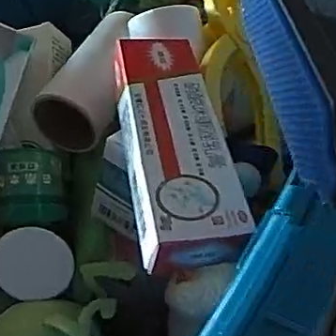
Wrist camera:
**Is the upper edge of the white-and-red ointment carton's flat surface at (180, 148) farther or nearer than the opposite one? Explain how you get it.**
Normal (right, down, forward): x=0.14, y=-0.64, z=-0.75
Result: farther

